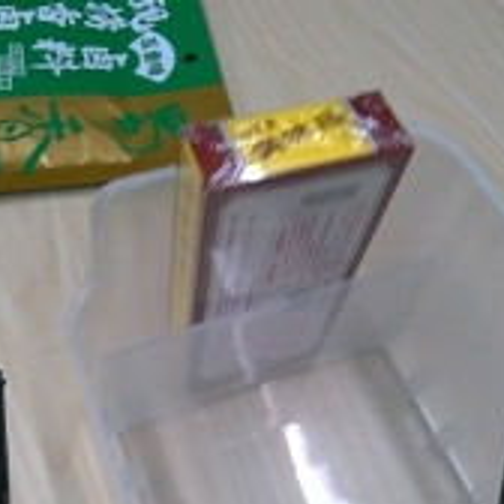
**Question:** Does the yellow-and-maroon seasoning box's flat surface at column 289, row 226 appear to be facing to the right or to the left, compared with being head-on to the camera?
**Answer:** right

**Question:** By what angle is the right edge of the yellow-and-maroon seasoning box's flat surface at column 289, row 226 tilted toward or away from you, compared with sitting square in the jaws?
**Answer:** away by 17 degrees

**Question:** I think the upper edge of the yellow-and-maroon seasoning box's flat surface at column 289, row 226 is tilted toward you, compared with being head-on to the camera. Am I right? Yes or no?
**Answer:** yes

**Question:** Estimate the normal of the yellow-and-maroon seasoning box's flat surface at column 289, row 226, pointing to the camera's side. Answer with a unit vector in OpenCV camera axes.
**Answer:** [0.34, 0.76, -0.55]

